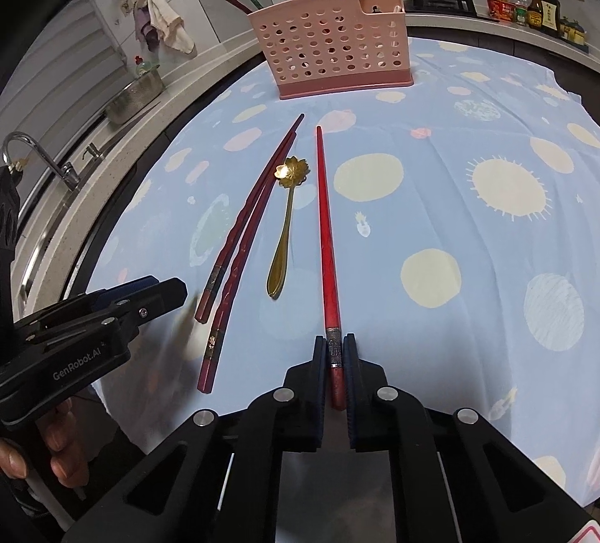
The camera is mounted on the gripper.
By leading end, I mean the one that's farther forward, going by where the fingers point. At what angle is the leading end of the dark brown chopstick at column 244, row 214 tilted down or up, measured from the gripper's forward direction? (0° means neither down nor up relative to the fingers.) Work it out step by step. Ends: upper column 303, row 114; lower column 199, row 322
Axis, lower to upper (right, down, forward): (0.27, -0.88, 0.40)
Fingers: (0.13, -0.22, 0.97)
Result: Up by 51°
